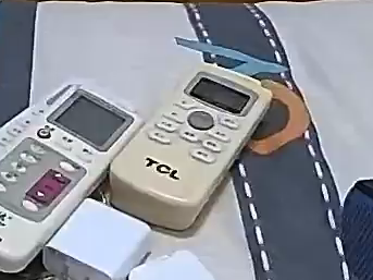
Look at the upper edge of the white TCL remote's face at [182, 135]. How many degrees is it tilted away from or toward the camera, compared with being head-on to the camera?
47 deg away.
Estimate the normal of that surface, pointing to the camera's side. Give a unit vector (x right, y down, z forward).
x=0.15, y=-0.72, z=-0.67
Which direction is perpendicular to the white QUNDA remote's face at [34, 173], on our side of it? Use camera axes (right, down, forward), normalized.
x=0.28, y=-0.71, z=-0.65
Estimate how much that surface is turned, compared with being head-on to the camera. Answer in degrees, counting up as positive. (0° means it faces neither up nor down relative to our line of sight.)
43
